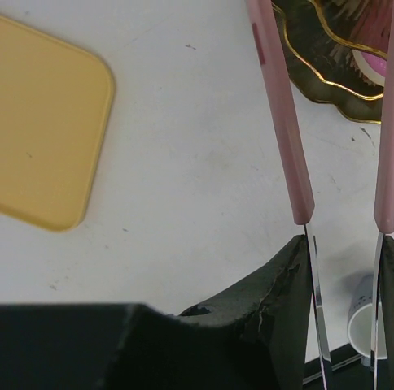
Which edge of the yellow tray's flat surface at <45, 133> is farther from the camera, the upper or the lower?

Lower.

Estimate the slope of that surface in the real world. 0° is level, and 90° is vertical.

1°.

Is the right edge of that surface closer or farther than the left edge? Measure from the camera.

Closer.

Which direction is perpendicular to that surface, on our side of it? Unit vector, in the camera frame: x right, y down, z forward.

x=-0.41, y=0.24, z=-0.88

